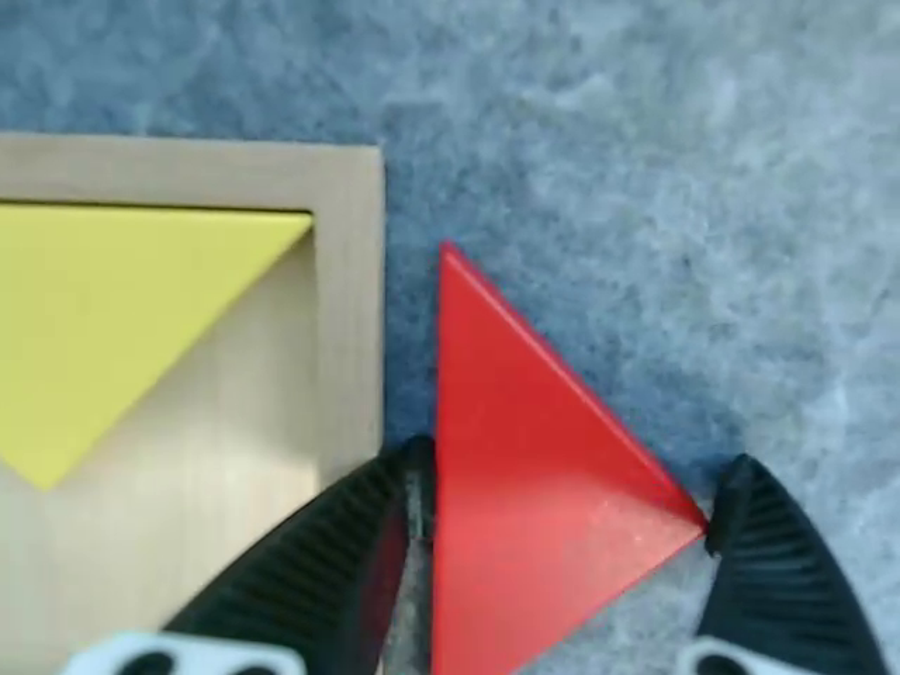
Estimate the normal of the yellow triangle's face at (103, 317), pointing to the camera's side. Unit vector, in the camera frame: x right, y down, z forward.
(-0.03, 0.30, -0.95)
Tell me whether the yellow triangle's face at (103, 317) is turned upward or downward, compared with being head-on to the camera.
Down
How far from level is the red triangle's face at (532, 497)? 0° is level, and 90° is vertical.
3 deg
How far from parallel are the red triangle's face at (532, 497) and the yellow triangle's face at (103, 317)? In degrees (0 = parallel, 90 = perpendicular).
4 deg
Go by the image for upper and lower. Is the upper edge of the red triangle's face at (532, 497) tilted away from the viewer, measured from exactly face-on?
No
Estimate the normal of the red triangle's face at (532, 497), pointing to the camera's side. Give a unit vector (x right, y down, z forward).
(-0.10, 0.29, -0.95)
